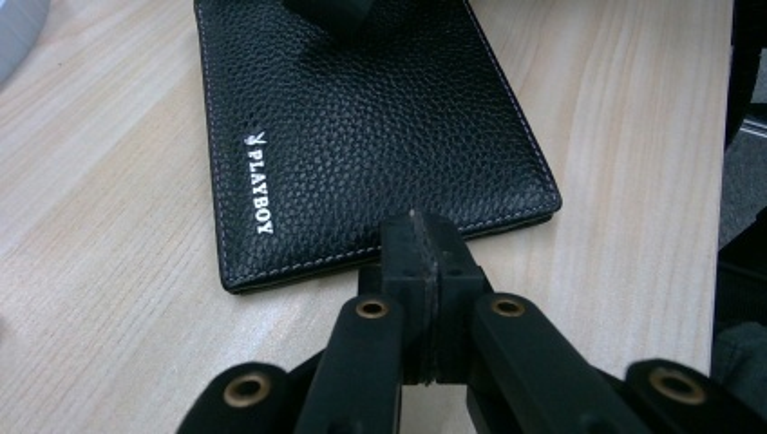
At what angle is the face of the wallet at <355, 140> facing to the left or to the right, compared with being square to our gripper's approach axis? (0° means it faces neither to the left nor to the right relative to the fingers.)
to the right by 2 deg
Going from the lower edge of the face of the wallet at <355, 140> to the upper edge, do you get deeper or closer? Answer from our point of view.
deeper
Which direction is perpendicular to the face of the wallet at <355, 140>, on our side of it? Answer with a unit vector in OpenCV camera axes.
x=0.02, y=-0.44, z=-0.90
